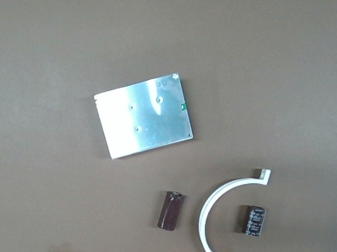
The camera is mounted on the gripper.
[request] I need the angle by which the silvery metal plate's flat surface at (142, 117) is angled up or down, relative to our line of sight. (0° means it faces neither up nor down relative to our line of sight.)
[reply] up by 2°
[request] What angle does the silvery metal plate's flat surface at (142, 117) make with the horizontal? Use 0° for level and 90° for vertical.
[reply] 1°
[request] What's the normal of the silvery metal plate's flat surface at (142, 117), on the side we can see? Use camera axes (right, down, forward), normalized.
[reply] [0.05, -0.01, -1.00]
